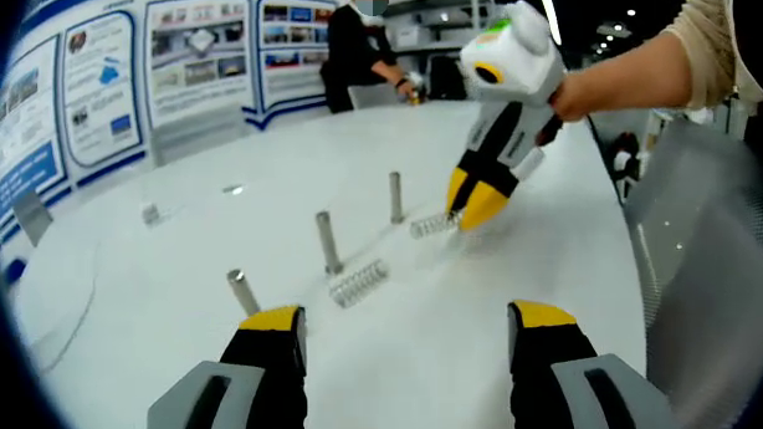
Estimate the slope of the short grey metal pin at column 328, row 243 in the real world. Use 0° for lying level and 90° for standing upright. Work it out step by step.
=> Ends: upper column 321, row 212; lower column 335, row 274
Axis, lower to upper (right, down, forward): [-0.08, -0.87, -0.49]
Up: [-0.08, -0.87, -0.49]
Result: 89 degrees
